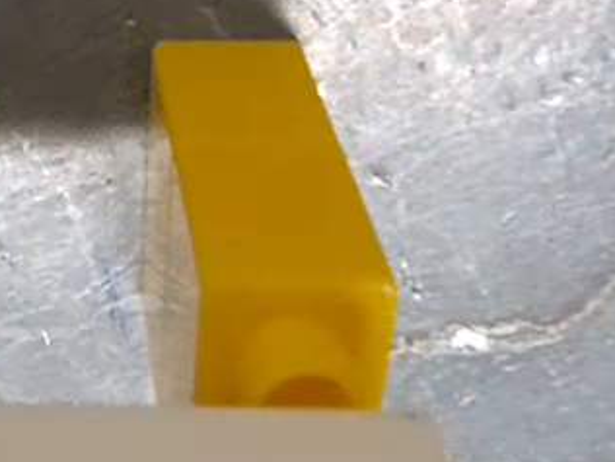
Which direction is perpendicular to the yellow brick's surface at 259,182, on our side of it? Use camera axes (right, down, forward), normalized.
[0.08, -0.80, -0.60]
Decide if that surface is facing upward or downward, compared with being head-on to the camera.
Up
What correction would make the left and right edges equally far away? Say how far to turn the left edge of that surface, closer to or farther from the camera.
Turn it farther from the camera by 6°
